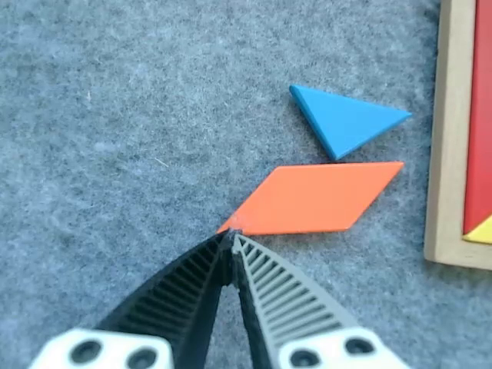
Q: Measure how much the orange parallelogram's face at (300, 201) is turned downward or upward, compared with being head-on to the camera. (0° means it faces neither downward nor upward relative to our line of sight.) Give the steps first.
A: Normal (right, down, forward): x=-0.02, y=-0.10, z=-0.99
Result: Up by 3°.
